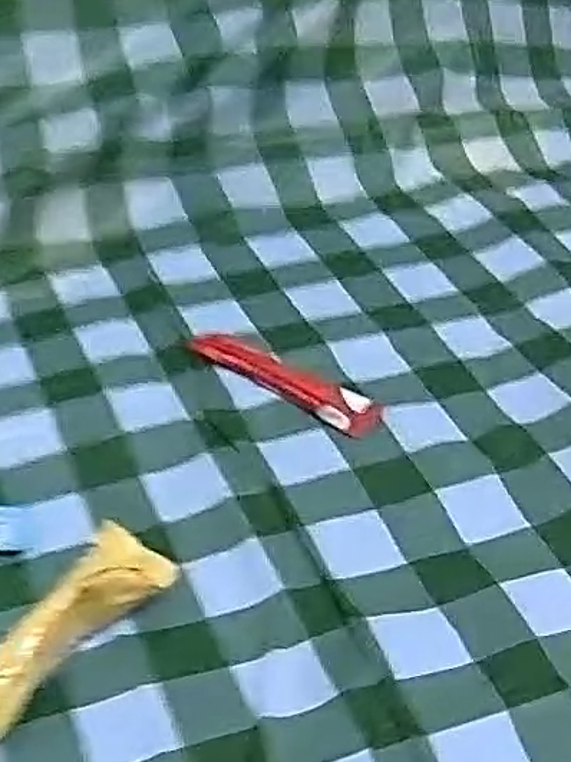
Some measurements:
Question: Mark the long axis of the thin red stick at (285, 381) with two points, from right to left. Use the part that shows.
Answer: (379, 429) and (190, 335)

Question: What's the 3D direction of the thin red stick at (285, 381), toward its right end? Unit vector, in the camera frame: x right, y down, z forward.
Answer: [0.79, 0.38, -0.48]

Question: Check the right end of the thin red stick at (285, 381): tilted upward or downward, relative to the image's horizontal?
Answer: downward

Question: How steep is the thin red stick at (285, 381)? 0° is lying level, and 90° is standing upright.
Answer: 1°

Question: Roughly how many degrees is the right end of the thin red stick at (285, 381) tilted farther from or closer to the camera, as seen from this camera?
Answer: 29° closer to the camera

